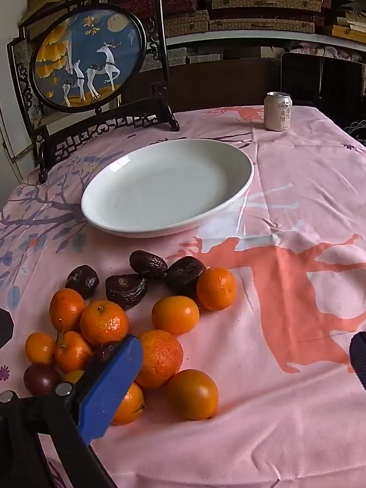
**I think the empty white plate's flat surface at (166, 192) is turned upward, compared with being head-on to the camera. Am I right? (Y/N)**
Y

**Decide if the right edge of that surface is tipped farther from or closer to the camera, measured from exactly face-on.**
Closer to the camera.

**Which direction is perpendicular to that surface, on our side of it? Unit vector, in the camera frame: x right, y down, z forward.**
[-0.18, -0.70, -0.69]

